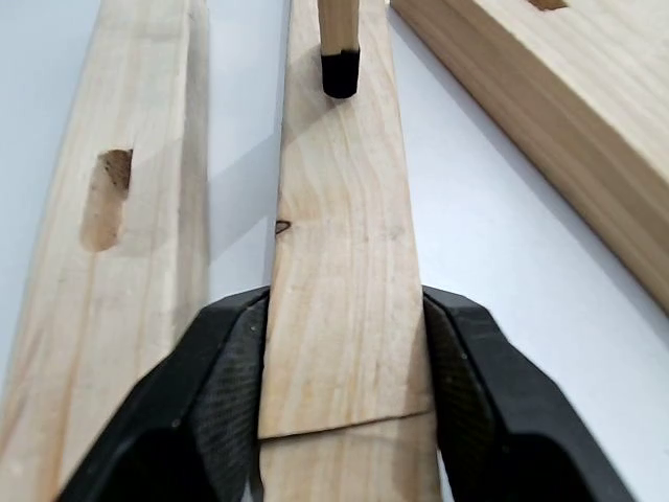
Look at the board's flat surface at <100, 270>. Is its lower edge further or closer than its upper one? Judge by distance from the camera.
Closer.
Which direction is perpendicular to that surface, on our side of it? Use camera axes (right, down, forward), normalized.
[0.00, -0.45, -0.89]
